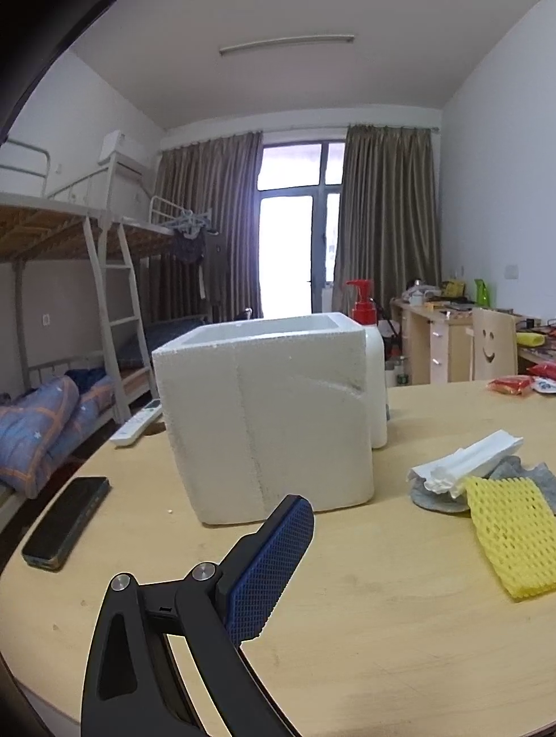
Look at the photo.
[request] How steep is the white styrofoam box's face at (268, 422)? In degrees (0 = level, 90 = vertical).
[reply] 90°.
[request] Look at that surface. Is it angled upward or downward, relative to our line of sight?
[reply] Downward.
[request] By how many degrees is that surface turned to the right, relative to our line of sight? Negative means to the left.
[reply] -3
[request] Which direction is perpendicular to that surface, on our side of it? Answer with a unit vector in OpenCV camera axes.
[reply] (-0.03, 0.24, -0.97)
